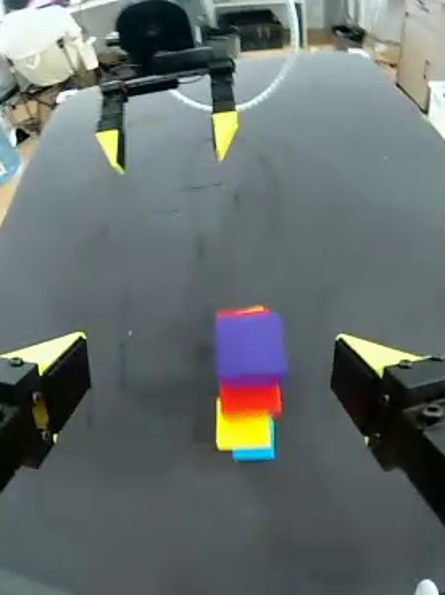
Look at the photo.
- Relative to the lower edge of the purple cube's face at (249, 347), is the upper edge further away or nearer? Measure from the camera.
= Further away.
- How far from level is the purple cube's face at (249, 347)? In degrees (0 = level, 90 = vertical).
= 12°.
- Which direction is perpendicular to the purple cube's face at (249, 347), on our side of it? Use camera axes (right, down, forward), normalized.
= x=-0.15, y=-0.62, z=-0.77
